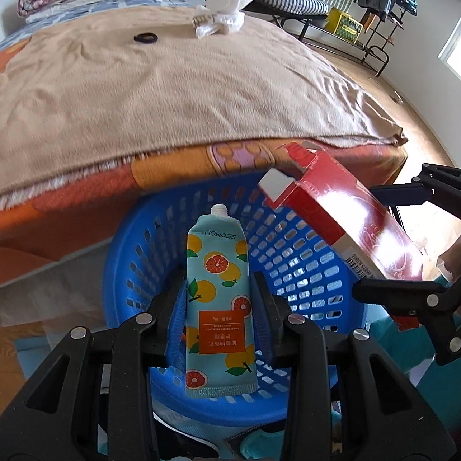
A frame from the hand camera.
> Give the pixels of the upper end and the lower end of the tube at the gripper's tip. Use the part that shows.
<215, 204> and <223, 398>
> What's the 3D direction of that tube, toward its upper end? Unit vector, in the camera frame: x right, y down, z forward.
(-0.06, -0.91, 0.40)
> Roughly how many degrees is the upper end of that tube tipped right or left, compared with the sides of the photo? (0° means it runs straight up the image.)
2° left.
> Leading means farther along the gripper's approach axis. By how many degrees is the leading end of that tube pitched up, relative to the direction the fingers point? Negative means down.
48
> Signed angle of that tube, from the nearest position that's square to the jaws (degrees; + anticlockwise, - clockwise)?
3
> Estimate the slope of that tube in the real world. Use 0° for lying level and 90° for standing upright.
6°.
